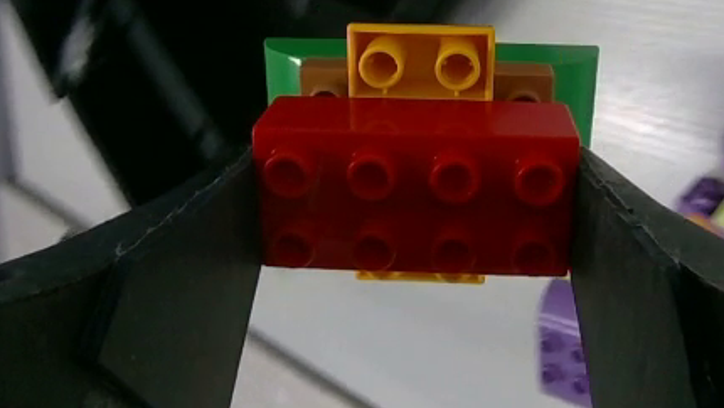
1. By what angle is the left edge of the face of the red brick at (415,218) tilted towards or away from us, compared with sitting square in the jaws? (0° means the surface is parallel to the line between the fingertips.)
Away by 1 degree
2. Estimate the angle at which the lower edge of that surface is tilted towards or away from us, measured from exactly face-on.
Away by 24 degrees
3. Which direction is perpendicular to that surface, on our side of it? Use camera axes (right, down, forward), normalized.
[-0.14, 0.39, -0.91]
